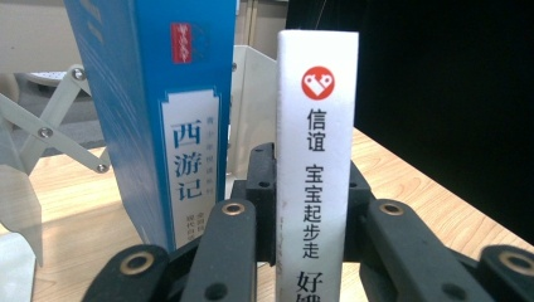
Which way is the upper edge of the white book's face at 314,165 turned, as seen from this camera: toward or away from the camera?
toward

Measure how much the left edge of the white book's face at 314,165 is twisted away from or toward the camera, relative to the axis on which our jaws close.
away by 1 degree

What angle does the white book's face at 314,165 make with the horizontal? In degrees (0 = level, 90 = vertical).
70 degrees

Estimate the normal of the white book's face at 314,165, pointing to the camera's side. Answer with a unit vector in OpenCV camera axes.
x=-0.03, y=0.25, z=-0.97

